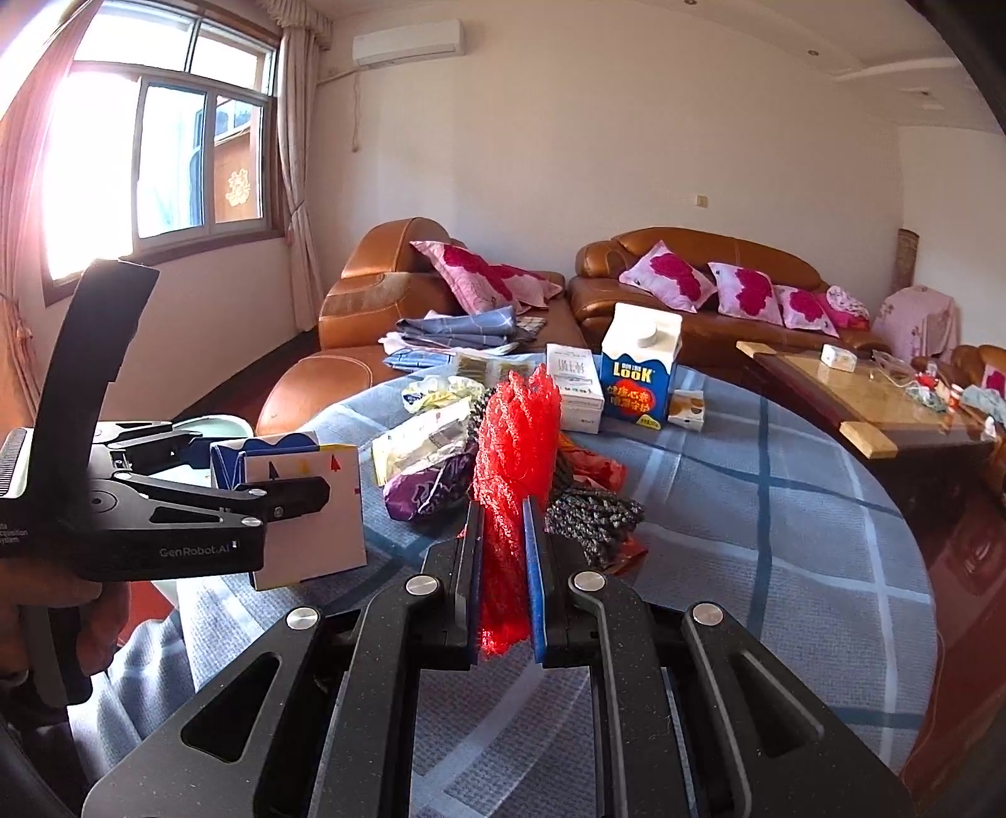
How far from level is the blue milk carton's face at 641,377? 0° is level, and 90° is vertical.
90 degrees
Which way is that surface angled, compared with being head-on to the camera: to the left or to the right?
left
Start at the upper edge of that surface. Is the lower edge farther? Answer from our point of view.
yep
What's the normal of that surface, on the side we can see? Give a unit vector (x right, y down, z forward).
(-0.52, 0.37, -0.77)
